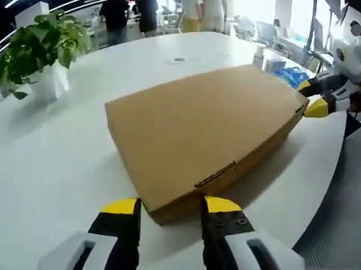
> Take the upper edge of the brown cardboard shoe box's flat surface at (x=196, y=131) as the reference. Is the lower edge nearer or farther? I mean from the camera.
nearer
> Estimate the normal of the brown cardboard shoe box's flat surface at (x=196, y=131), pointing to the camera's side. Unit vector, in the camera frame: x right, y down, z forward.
[0.01, -0.67, -0.74]
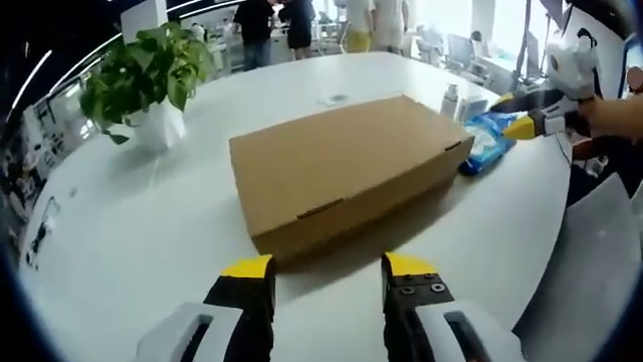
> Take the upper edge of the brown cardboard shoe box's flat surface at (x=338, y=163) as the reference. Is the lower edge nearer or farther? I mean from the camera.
nearer
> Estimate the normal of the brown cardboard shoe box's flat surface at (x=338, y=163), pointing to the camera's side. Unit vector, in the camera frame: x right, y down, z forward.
[-0.06, -0.71, -0.70]
